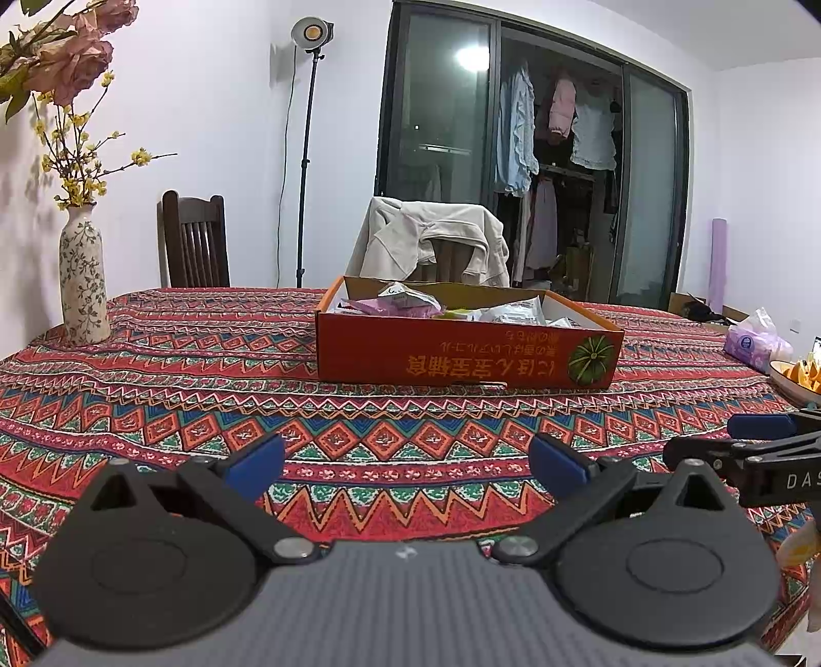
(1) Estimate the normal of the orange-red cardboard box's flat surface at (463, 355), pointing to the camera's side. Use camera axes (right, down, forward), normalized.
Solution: (0.07, 0.34, -0.94)
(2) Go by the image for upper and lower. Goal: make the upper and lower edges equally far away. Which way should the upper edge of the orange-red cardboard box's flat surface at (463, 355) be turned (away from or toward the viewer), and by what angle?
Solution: turn it 24 degrees away from the viewer
